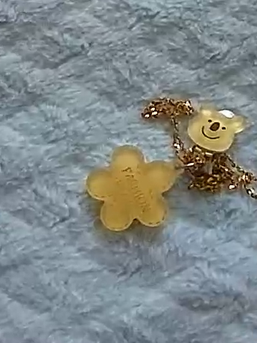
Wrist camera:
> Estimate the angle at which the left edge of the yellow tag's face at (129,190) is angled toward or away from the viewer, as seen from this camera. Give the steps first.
Normal (right, down, forward): [-0.08, -0.17, -0.98]
Result: 5 deg away
